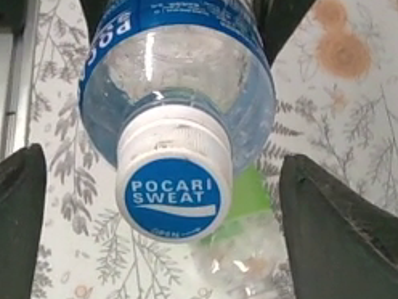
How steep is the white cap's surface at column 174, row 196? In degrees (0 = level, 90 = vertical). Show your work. Normal (right, down, forward): (0.03, 0.48, -0.88)
Up: (0.11, -0.36, -0.93)
Result: 50°
